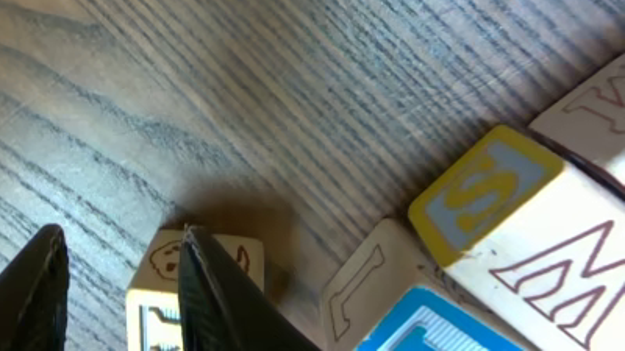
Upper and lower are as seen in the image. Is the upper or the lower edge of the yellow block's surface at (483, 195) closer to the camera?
lower
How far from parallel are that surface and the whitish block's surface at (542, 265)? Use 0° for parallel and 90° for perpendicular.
89 degrees
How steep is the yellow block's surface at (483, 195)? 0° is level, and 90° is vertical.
90 degrees
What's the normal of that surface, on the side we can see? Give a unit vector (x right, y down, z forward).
[-0.73, -0.62, -0.27]
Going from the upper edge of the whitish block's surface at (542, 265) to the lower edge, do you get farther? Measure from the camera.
yes
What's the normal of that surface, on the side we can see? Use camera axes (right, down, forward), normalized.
[0.06, 0.35, -0.93]
